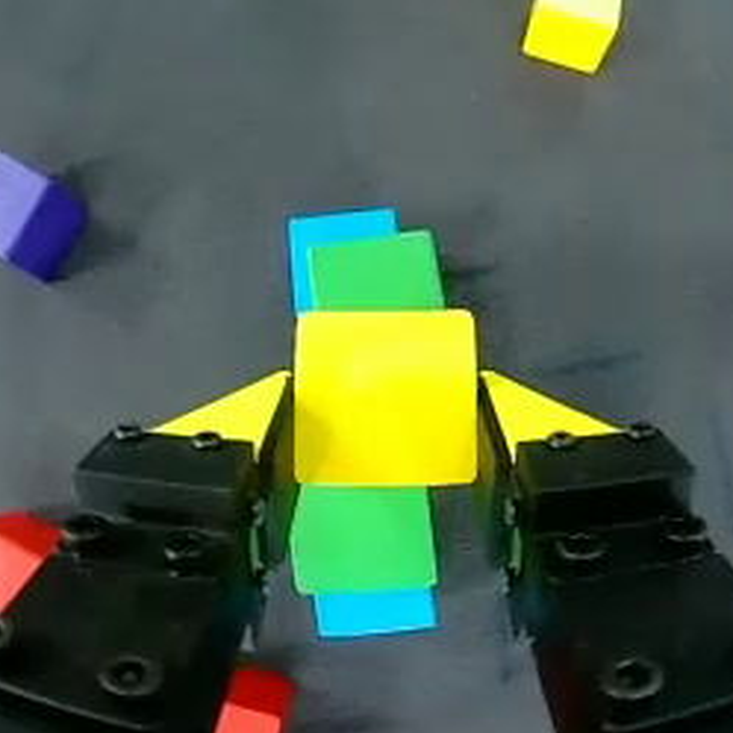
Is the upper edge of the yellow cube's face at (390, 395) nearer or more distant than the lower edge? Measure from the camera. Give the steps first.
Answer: Normal (right, down, forward): [-0.01, -0.24, -0.97]
Result: More distant.
